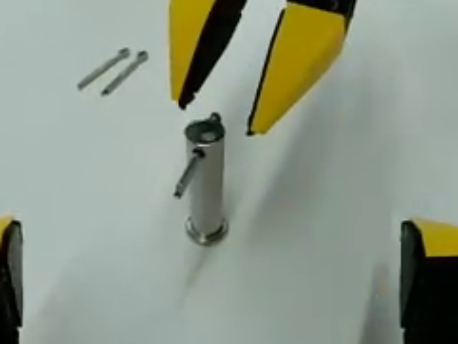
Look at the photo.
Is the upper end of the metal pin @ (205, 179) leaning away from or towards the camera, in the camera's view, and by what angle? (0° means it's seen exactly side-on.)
53 degrees towards

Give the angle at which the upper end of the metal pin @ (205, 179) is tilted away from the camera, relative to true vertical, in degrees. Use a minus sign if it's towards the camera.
-1

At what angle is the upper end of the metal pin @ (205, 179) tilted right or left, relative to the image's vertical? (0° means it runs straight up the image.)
1 degree left

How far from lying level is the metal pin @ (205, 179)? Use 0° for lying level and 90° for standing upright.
89 degrees

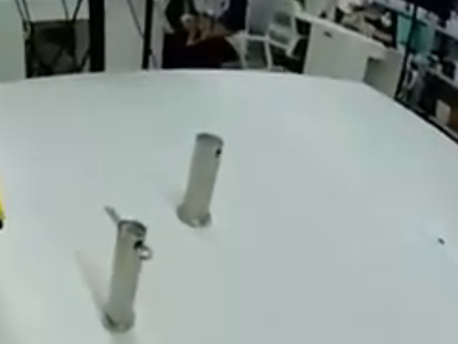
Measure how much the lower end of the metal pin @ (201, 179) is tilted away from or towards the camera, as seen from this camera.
28 degrees away

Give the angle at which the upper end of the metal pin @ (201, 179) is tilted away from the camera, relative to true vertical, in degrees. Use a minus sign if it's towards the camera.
0

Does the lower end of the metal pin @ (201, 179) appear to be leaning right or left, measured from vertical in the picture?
left

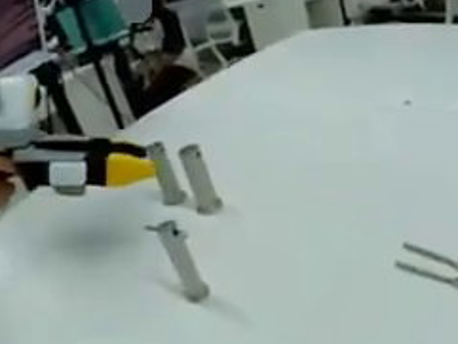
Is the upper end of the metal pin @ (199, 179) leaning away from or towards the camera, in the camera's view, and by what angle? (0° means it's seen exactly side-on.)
26 degrees towards

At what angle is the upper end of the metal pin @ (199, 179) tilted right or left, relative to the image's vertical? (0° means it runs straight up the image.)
20 degrees left

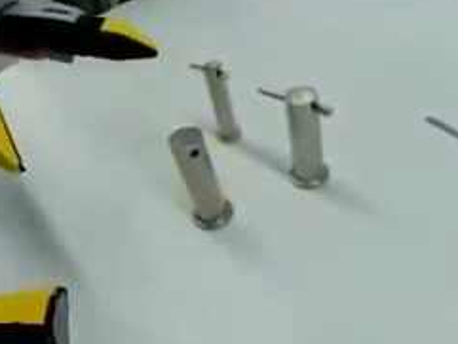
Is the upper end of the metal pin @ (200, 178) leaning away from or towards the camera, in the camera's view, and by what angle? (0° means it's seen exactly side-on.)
43 degrees towards

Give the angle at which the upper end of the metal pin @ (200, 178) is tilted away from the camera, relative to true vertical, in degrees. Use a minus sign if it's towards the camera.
0

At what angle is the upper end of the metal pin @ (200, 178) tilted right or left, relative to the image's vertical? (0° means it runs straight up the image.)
21 degrees left

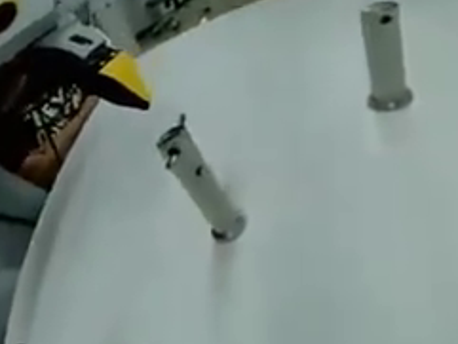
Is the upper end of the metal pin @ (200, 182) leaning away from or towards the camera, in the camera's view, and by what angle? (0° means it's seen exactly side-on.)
36 degrees towards

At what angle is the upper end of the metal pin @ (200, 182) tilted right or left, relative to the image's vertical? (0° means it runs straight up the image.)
34 degrees left

